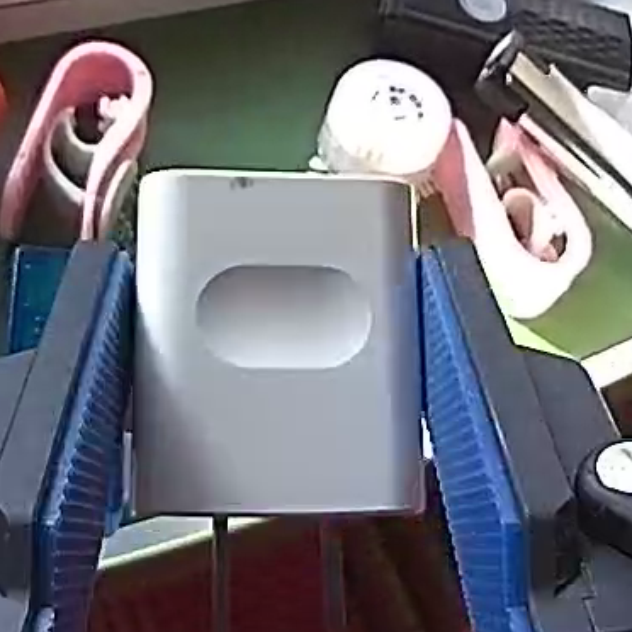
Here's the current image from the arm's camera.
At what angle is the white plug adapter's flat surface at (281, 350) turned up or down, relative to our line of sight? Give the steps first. Normal (right, down, forward): x=0.12, y=-0.24, z=-0.96
Result: 12° up
